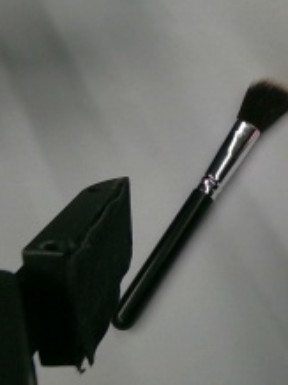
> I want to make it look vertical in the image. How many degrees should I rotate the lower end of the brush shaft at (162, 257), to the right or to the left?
Turn it 34° to the right
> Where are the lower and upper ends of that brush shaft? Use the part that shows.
(116, 327) and (205, 194)
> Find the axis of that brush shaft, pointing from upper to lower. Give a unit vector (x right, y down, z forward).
x=-0.57, y=0.81, z=-0.12
